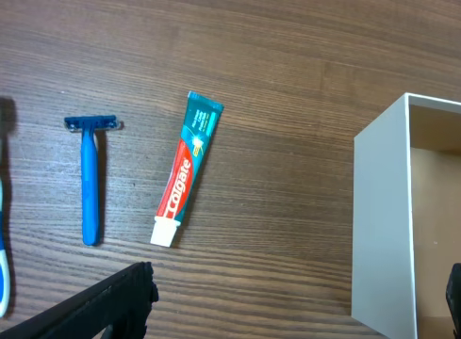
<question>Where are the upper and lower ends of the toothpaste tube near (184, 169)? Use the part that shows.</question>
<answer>(208, 97) and (159, 245)</answer>
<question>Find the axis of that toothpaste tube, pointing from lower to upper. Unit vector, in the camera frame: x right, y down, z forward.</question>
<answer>[0.25, -0.92, 0.31]</answer>
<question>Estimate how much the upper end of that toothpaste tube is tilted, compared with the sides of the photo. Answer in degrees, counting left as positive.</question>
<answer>-18</answer>
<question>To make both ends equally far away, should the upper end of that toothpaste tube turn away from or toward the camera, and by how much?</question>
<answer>turn it 16° toward the camera</answer>
